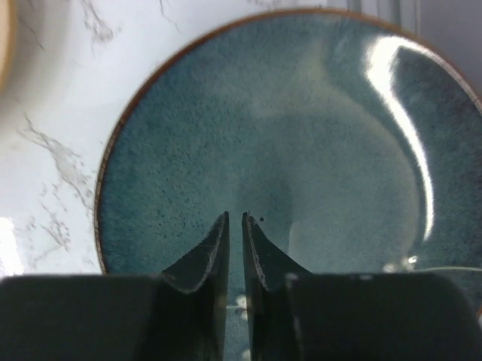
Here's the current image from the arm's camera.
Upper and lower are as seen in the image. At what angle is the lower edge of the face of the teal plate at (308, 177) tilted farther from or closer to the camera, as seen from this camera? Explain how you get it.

Normal (right, down, forward): x=0.01, y=0.14, z=-0.99
Result: farther from the camera by 8 degrees

